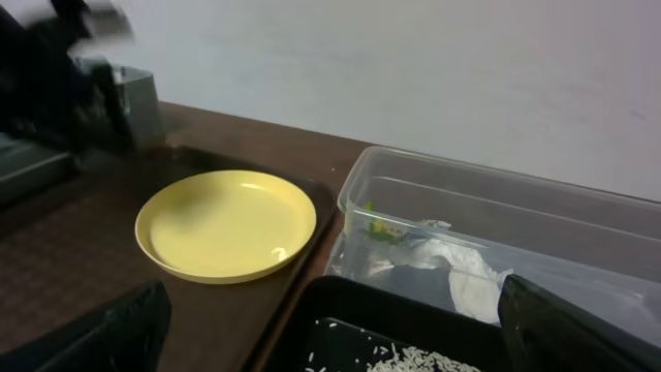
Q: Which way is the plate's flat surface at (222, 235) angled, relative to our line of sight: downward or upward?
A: Up
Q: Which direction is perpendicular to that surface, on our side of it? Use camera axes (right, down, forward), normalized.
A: (0.09, -0.83, -0.55)
